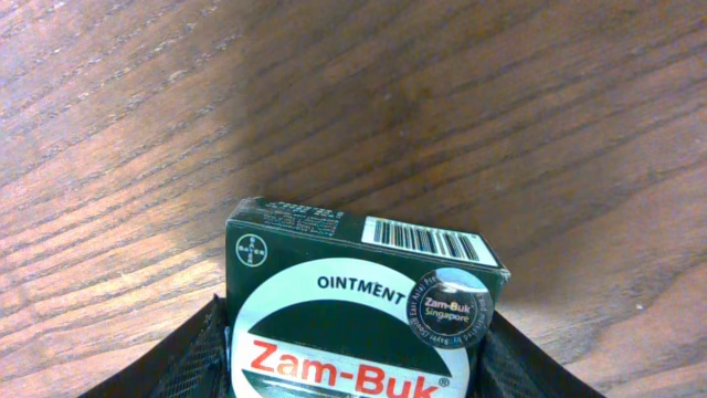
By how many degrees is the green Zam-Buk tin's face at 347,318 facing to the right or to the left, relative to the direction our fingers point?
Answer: to the left by 7 degrees
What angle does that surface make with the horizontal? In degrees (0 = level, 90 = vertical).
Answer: 6 degrees
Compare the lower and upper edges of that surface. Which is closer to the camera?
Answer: the upper edge
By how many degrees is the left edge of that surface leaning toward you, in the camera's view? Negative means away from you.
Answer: -8
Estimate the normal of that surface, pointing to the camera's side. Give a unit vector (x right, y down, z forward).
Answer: (-0.11, 0.15, -0.98)
